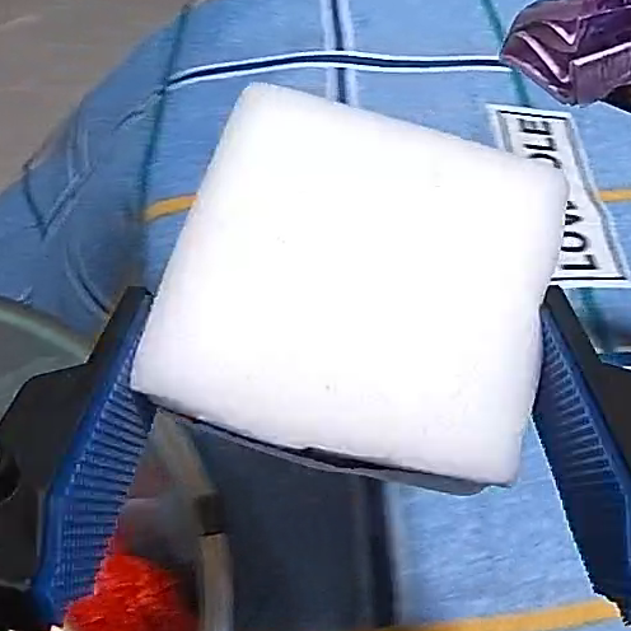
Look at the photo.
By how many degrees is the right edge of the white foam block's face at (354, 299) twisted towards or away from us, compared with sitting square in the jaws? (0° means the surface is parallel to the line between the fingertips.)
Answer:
5° away from us.
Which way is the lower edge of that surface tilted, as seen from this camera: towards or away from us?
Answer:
Towards us.
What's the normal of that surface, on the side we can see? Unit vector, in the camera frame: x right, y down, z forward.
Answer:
(0.07, -0.33, -0.94)
